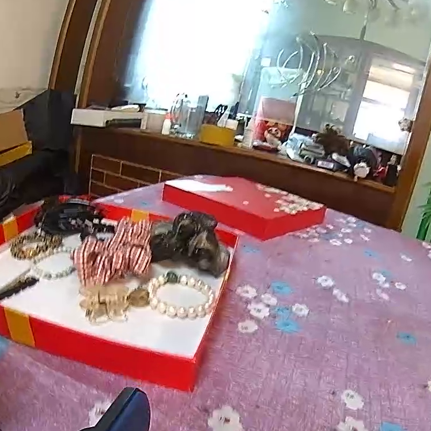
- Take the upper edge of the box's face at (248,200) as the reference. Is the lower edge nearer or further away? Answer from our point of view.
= nearer
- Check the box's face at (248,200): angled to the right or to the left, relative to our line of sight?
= right
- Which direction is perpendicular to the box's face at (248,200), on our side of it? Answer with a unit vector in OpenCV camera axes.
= [0.16, -0.94, -0.29]
